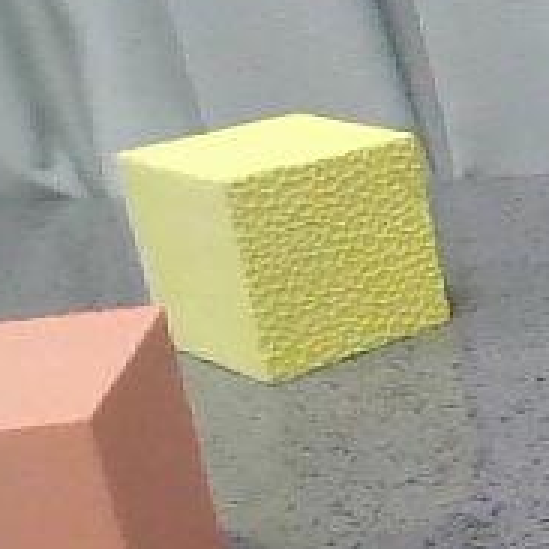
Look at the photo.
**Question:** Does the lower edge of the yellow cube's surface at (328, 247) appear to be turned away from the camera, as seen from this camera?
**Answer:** yes

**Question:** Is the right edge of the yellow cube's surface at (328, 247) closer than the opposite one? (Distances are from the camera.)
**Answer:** no

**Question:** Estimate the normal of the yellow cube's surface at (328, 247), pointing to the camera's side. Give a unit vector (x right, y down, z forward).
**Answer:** [0.47, 0.17, -0.87]

